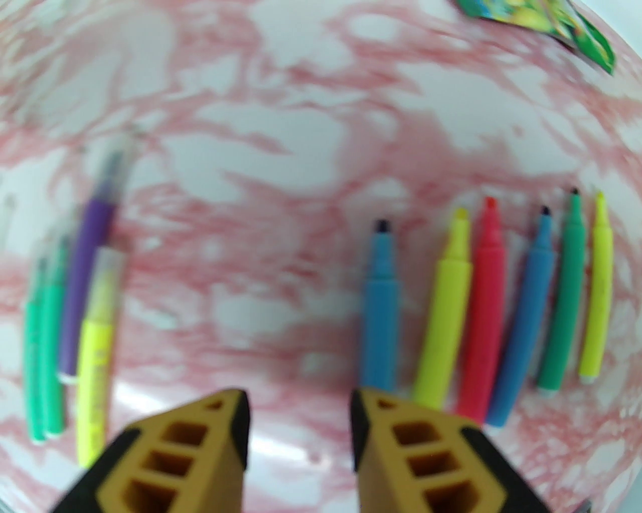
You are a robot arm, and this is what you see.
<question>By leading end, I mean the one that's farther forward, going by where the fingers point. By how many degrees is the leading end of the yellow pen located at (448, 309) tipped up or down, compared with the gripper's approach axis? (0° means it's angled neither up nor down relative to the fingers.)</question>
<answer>54° up</answer>
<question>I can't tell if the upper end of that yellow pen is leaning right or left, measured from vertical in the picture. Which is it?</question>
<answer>Right</answer>
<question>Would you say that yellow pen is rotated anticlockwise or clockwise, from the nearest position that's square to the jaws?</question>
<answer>Clockwise</answer>
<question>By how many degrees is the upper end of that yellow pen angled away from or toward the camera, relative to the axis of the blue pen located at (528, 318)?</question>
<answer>2° toward the camera</answer>
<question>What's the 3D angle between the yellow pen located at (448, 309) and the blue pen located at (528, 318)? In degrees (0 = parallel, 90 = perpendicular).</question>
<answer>5°</answer>
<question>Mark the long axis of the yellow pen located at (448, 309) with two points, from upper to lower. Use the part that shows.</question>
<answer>(462, 208) and (424, 407)</answer>
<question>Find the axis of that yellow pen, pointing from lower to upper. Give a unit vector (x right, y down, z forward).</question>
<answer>[0.20, -0.97, 0.11]</answer>
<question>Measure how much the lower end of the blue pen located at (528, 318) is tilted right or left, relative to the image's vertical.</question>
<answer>14° left</answer>
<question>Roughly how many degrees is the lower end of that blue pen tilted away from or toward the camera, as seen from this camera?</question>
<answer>5° toward the camera</answer>
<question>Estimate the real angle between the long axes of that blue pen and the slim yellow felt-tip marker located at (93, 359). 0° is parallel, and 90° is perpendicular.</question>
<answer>4°</answer>
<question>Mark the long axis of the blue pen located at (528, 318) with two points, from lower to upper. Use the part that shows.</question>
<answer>(492, 425) and (545, 206)</answer>
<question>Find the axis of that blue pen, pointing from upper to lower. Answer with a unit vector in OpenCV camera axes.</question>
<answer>[-0.29, 0.95, -0.11]</answer>
